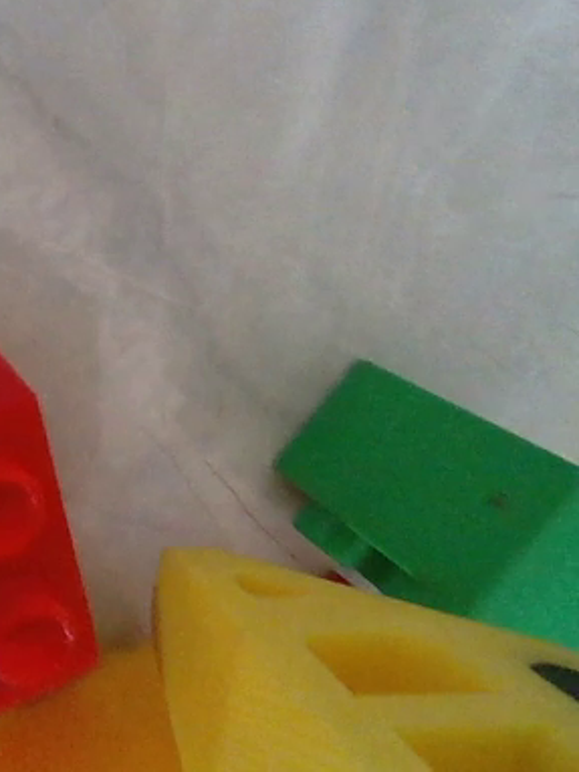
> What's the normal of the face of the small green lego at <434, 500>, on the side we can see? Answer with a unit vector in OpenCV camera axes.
[-0.52, -0.43, -0.74]
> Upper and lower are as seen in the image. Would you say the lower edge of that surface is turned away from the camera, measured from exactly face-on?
no
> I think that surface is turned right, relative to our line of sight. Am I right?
no
